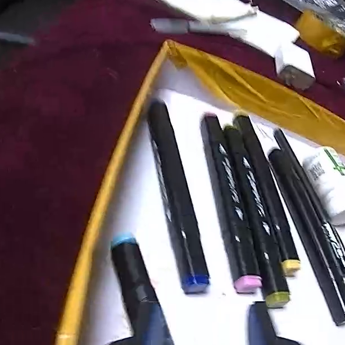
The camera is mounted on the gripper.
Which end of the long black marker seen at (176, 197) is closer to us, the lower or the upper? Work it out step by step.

Ends: upper (155, 100); lower (197, 293)
Axis, lower to upper (right, down, forward): [-0.17, -0.75, 0.64]
Result: the lower end

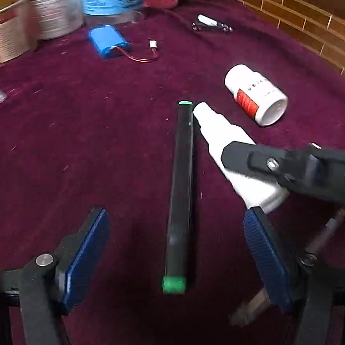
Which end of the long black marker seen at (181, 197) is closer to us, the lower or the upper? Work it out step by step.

Ends: upper (186, 101); lower (174, 293)
Axis, lower to upper (right, down, forward): [0.07, -0.82, 0.57]
Result: the lower end

